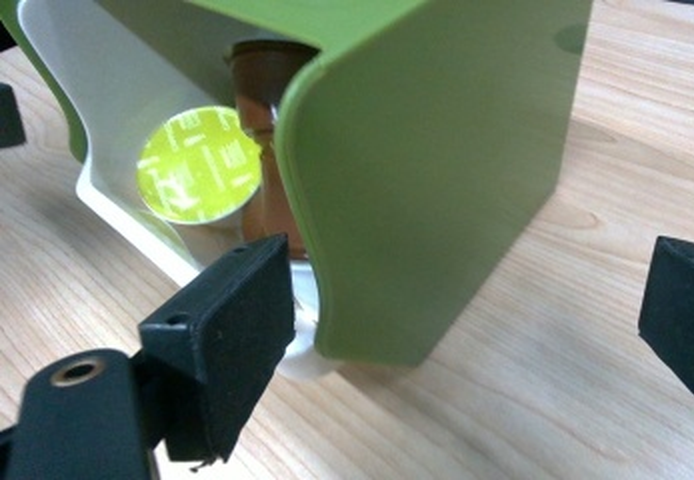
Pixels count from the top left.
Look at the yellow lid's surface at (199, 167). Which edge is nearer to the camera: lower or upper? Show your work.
Normal (right, down, forward): [-0.23, -0.24, -0.94]
Result: Lower

